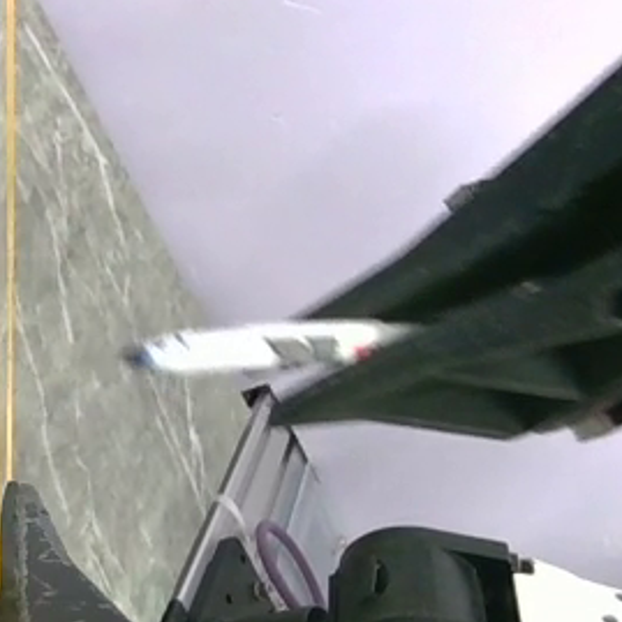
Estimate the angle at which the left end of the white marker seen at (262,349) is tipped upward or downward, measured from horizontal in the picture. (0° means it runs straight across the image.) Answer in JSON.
{"direction": "down", "degrees": 5}

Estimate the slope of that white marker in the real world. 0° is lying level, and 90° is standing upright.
25°

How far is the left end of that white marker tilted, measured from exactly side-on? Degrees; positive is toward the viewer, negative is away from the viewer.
48

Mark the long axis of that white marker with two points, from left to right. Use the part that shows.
(124,360) and (410,337)

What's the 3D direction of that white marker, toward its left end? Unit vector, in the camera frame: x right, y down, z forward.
(-0.65, 0.03, -0.76)

